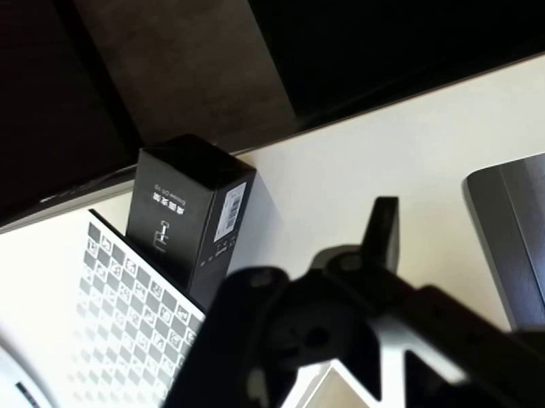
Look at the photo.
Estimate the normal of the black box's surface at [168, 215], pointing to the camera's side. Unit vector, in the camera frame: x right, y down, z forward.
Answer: (-0.55, 0.36, -0.76)
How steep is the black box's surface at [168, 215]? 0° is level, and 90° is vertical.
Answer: 2°.
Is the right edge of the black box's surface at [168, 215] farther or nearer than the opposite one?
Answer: Nearer.
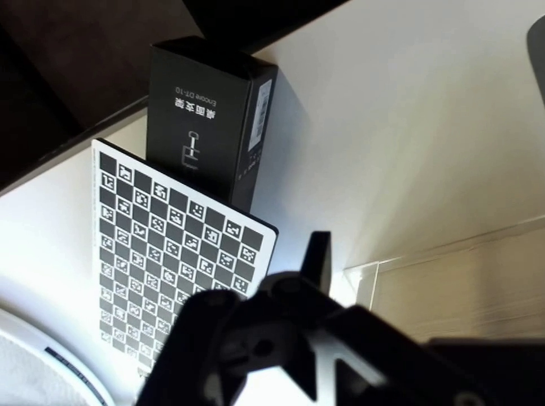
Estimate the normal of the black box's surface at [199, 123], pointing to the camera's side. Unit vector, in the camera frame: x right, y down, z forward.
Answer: (-0.35, 0.45, -0.82)
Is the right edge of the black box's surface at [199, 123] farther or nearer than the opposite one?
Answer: Nearer.
